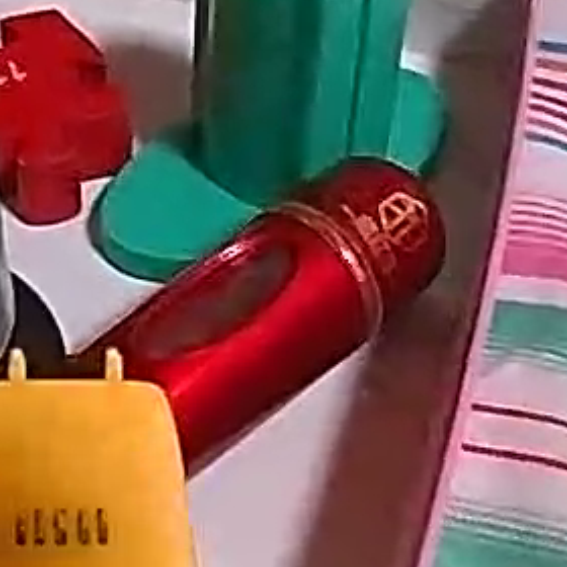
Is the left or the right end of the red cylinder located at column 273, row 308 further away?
the right end
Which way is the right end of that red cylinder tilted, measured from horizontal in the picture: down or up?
up
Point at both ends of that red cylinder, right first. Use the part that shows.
column 427, row 192 and column 119, row 424
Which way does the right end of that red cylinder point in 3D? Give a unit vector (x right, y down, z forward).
(0.71, -0.53, 0.47)
